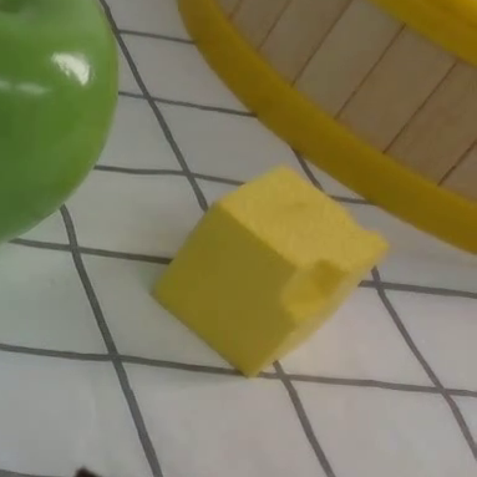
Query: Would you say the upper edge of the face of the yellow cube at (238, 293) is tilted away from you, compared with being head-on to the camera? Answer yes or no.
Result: no
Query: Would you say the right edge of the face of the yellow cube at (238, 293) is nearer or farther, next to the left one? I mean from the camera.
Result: nearer
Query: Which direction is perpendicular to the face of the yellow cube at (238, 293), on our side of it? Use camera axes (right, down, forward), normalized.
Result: [-0.46, 0.30, -0.84]
